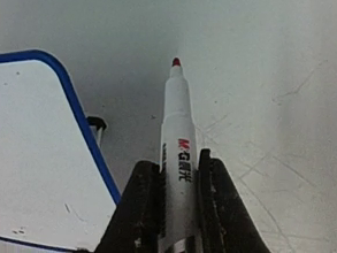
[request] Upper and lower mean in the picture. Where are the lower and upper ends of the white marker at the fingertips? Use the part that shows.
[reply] (180, 252) and (177, 58)
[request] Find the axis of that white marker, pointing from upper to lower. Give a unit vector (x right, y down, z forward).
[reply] [-0.01, 0.65, -0.76]
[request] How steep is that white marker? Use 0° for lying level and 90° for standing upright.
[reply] 26 deg.
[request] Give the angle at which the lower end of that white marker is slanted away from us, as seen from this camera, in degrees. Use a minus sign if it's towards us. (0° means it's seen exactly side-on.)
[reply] -49
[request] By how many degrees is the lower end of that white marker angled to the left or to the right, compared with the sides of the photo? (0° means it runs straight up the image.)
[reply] Right by 1 deg.
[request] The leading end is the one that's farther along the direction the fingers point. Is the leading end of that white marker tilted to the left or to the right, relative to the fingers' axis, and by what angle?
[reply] 0 deg.
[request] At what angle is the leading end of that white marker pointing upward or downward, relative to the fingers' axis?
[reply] Down by 7 deg.
